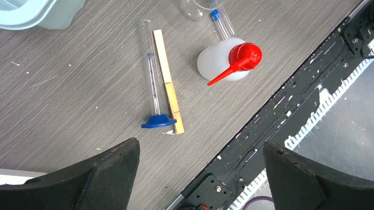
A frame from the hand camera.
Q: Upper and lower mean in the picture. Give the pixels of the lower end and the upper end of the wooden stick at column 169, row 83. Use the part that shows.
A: column 180, row 133 and column 156, row 30
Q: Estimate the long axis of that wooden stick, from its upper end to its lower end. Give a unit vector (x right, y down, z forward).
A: x=0.22, y=0.97, z=0.07
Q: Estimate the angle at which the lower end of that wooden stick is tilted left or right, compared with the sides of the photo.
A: Right by 13 degrees.
